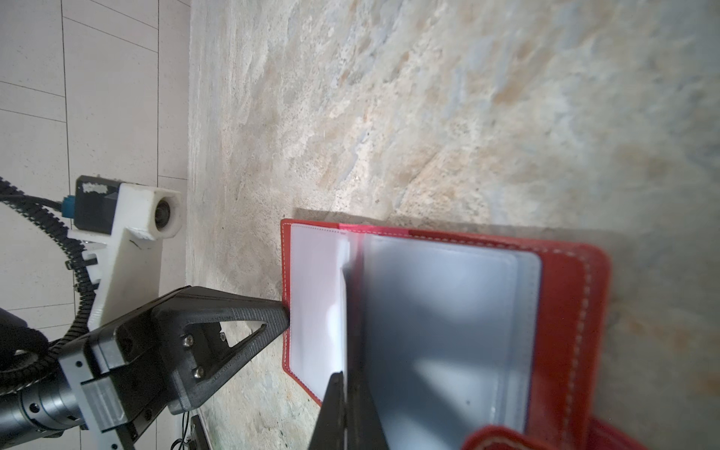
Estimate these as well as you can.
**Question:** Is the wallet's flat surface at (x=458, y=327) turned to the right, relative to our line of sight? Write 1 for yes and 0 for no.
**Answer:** 0

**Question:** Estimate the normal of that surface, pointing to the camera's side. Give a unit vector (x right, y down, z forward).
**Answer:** (-0.72, -0.04, -0.69)

